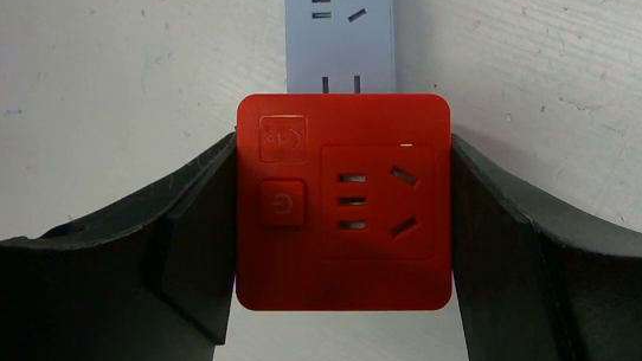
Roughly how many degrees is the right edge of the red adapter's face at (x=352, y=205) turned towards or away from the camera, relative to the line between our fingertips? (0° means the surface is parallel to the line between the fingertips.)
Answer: 0°
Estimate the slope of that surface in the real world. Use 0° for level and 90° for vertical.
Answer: 18°
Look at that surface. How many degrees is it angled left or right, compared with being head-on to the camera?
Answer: 0°
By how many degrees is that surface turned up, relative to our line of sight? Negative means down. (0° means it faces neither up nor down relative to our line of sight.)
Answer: -9
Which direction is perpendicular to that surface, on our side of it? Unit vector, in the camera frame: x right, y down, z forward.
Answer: [-0.07, 0.11, -0.99]
